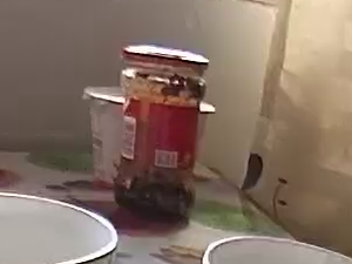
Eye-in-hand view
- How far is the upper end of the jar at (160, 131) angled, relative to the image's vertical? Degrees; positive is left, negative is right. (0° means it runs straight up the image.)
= -6
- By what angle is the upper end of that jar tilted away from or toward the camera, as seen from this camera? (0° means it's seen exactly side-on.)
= 9 degrees toward the camera.
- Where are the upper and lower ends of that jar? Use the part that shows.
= (168, 47) and (150, 216)
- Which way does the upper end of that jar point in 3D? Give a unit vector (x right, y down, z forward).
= (0.15, -0.98, -0.15)
